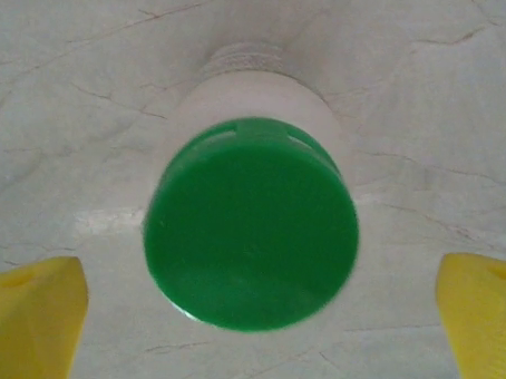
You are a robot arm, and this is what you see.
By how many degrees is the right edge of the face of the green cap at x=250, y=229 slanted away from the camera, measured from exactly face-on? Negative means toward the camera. 0
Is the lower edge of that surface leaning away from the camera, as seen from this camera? yes
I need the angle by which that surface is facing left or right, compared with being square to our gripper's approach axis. 1 degree right
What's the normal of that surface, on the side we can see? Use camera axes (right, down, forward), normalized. (0.01, 0.37, -0.93)
